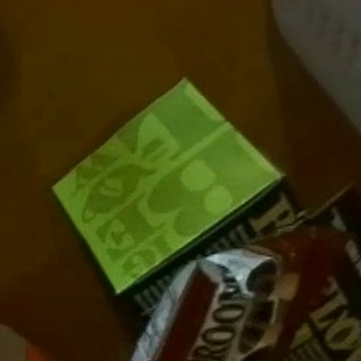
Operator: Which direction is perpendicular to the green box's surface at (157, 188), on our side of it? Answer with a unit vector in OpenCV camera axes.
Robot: x=-0.44, y=-0.61, z=-0.66
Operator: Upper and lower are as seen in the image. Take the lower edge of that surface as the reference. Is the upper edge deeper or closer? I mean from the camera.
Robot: Deeper
